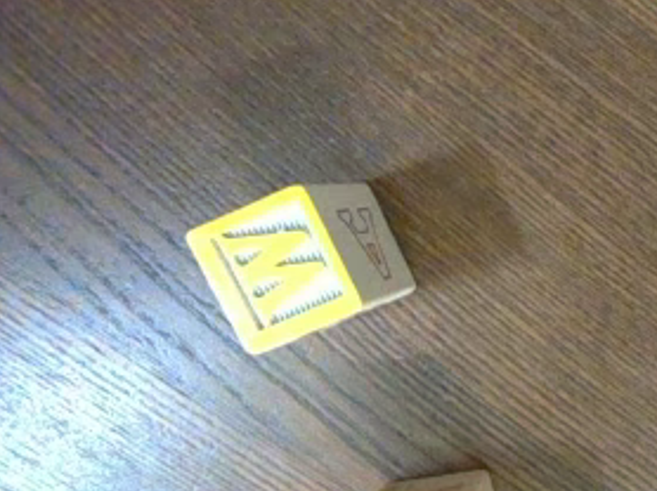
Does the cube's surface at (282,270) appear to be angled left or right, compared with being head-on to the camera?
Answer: left
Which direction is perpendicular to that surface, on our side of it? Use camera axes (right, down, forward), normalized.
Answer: x=-0.48, y=0.10, z=-0.87
